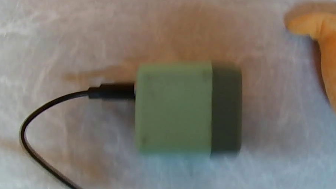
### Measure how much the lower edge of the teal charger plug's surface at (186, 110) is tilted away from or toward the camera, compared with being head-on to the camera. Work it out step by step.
Normal (right, down, forward): x=-0.05, y=-0.16, z=-0.99
Result: toward by 6 degrees

